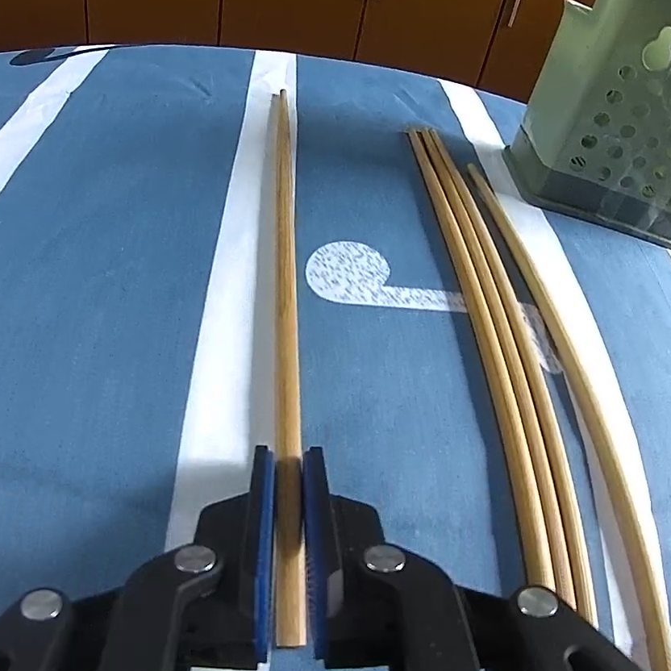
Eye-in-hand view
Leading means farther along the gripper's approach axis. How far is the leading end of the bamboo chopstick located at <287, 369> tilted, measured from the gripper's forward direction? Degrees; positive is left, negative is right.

1

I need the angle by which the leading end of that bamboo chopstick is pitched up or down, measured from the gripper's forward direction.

Up by 36 degrees.

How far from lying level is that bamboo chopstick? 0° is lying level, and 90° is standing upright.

2 degrees.

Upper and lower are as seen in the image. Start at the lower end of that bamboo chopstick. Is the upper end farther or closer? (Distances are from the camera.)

Farther.

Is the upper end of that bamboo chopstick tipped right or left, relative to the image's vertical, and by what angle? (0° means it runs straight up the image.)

Left by 1 degree.

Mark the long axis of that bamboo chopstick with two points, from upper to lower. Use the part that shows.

<282, 89> and <291, 647>

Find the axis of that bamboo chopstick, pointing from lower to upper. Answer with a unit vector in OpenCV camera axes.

x=-0.07, y=-0.77, z=0.63

